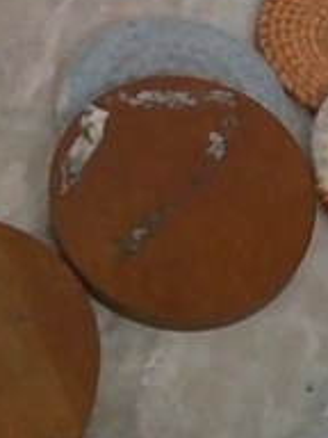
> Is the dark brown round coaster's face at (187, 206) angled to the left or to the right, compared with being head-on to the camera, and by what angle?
Right by 9°.
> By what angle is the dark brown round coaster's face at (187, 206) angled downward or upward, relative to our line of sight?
Up by 27°.
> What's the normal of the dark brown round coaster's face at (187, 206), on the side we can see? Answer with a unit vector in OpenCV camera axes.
x=0.12, y=-0.43, z=-0.89
